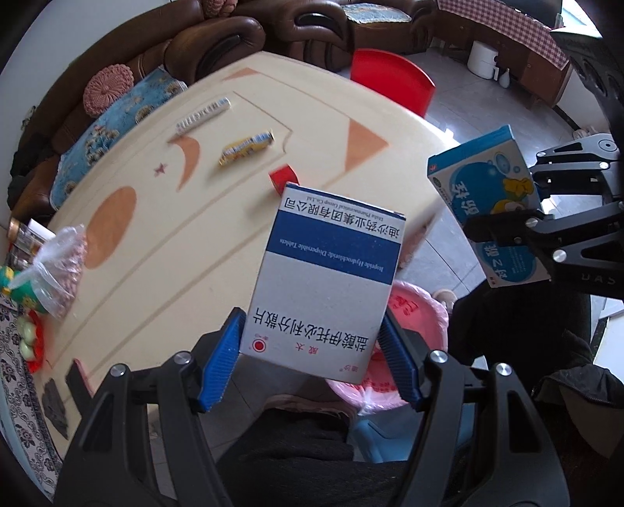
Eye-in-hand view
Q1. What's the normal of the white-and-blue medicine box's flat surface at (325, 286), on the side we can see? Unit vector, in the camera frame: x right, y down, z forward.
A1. x=-0.01, y=-0.10, z=-0.99

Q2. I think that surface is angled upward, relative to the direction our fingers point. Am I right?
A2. yes

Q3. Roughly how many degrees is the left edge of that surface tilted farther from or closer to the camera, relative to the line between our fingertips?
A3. farther by 1°

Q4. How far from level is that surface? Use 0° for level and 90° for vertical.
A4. 18°

